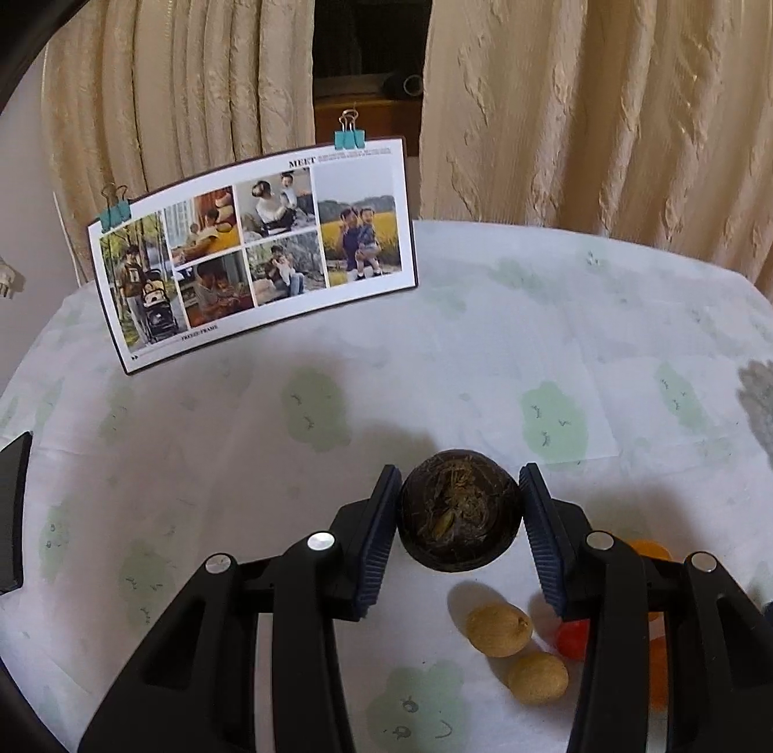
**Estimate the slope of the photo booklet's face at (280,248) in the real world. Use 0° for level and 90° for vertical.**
72 degrees

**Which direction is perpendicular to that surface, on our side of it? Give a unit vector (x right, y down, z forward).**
[0.29, 0.41, -0.86]

